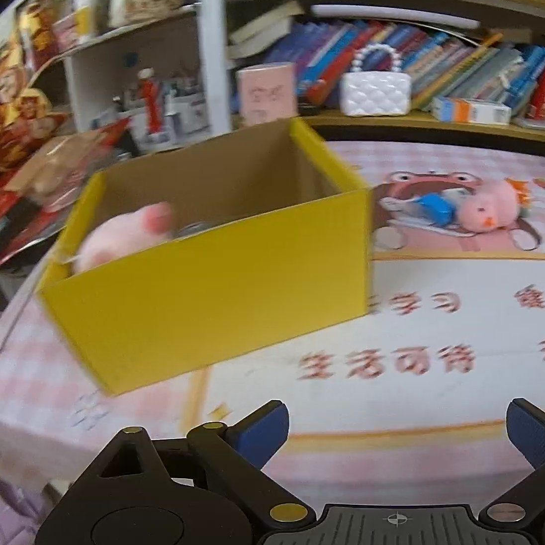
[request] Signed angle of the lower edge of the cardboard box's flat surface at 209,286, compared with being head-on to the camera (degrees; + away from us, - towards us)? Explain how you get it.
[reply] Normal (right, down, forward): (0.21, 0.58, -0.79)
Result: 37
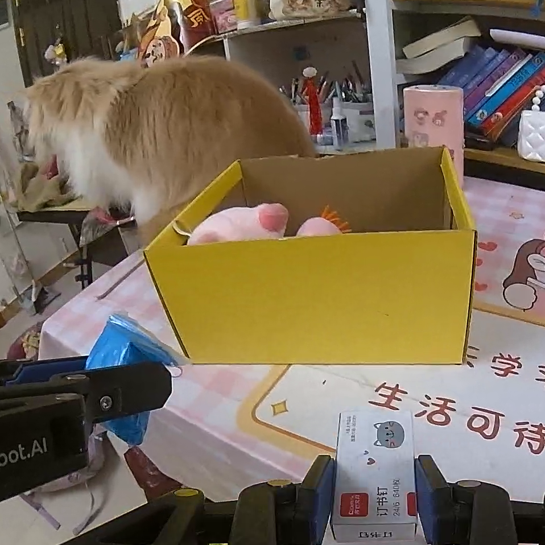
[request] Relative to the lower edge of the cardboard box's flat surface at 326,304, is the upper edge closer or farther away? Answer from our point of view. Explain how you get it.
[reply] Normal (right, down, forward): (-0.25, 0.53, -0.81)
Result: closer
